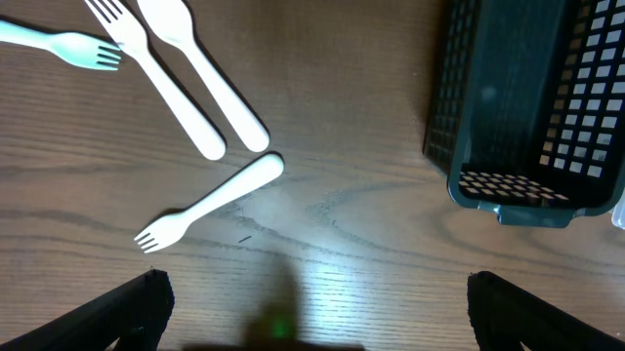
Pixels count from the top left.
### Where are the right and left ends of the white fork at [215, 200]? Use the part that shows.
[281, 158] and [140, 247]

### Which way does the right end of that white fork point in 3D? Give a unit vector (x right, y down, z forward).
[0.85, -0.52, -0.06]

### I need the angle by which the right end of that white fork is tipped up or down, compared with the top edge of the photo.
up by 32 degrees

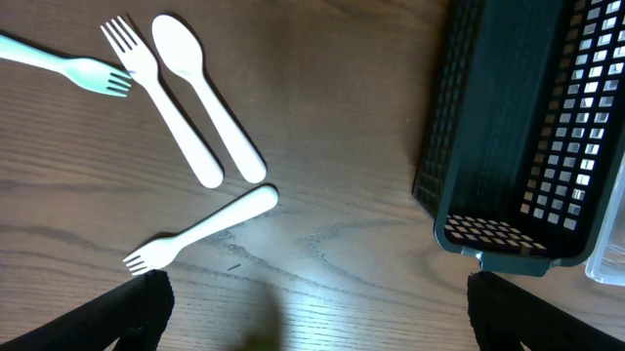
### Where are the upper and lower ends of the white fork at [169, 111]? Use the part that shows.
[111, 19] and [217, 186]

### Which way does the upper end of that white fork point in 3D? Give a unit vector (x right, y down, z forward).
[-0.49, -0.86, -0.16]

